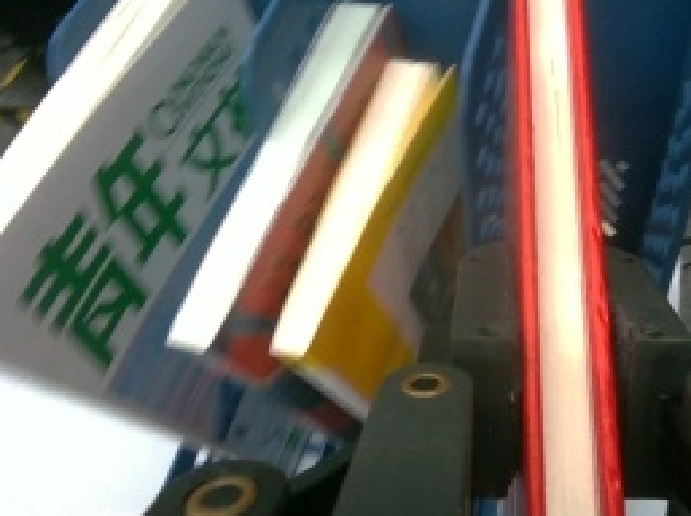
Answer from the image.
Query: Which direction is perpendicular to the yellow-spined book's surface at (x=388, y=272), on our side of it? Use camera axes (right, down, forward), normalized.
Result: (0.85, 0.22, -0.49)
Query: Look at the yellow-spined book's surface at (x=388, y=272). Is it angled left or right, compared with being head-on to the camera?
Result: right
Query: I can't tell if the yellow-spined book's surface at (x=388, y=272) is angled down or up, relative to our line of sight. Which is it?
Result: down
